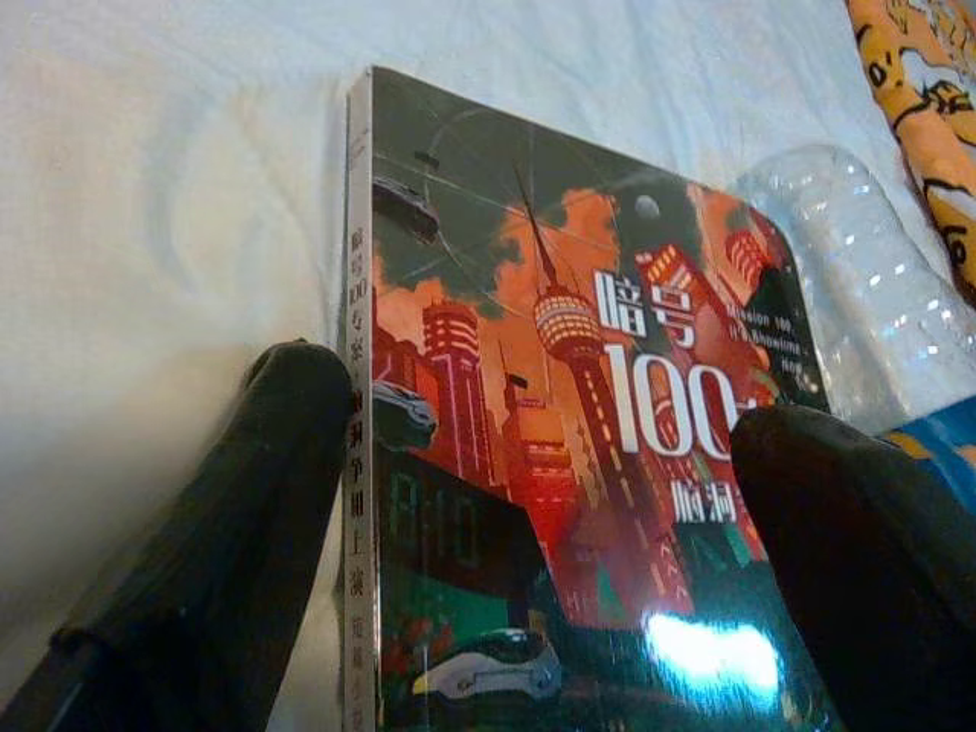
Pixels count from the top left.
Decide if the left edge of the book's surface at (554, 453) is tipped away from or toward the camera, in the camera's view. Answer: Toward the camera
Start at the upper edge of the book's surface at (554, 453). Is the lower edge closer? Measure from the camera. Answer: Yes
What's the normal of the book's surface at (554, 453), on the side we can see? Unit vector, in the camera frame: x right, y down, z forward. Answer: [0.51, -0.33, -0.79]
